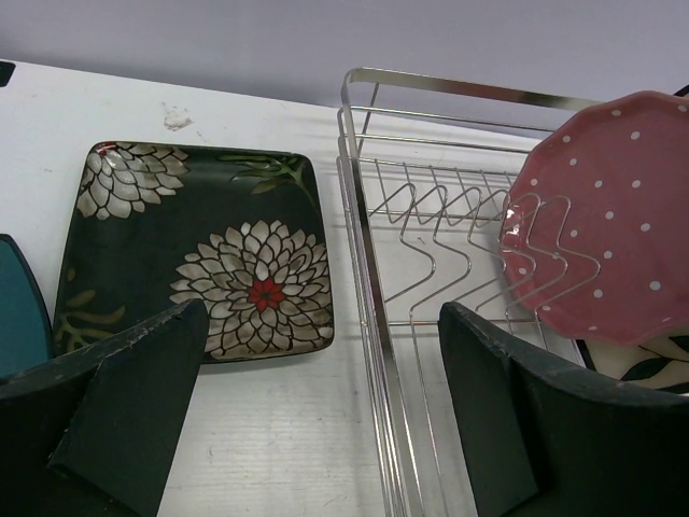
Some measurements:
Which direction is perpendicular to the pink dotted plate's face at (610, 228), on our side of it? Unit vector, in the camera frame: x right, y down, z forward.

x=-0.83, y=-0.19, z=-0.52

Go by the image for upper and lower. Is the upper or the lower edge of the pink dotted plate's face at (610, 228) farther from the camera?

Upper

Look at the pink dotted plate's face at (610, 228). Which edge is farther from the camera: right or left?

Left

